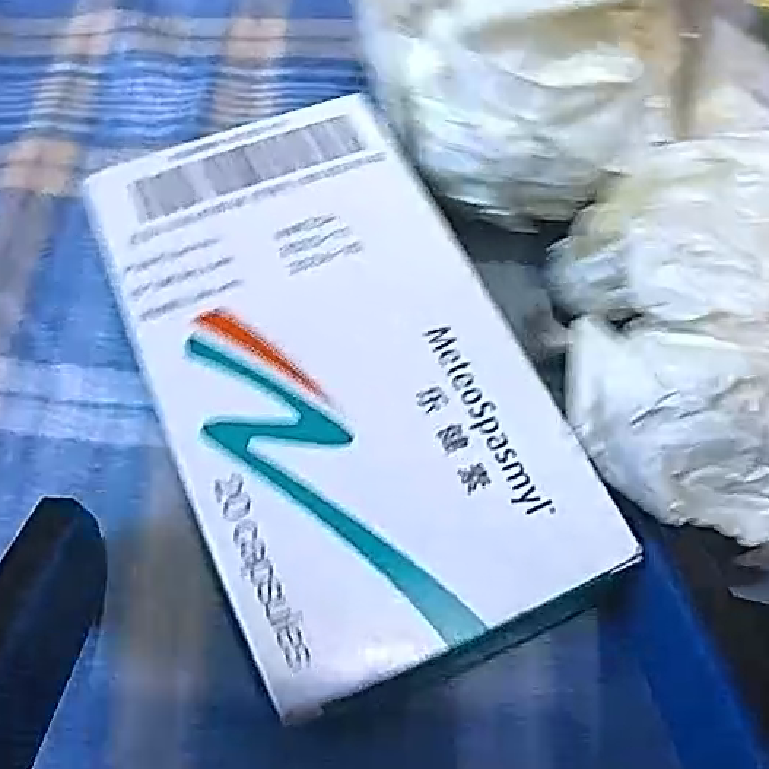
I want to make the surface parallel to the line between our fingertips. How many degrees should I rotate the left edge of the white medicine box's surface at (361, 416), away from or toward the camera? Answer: turn it toward the camera by 2 degrees
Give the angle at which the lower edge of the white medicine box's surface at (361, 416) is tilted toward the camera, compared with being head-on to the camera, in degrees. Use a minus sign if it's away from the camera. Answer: 25
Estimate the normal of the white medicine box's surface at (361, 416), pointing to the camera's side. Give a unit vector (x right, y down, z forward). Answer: x=-0.01, y=-0.45, z=-0.89
